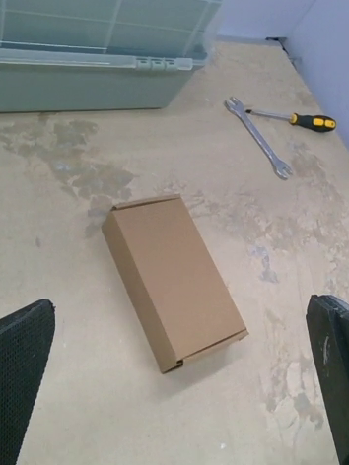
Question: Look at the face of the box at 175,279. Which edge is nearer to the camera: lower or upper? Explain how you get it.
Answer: Normal (right, down, forward): (0.39, -0.46, -0.80)
Result: lower

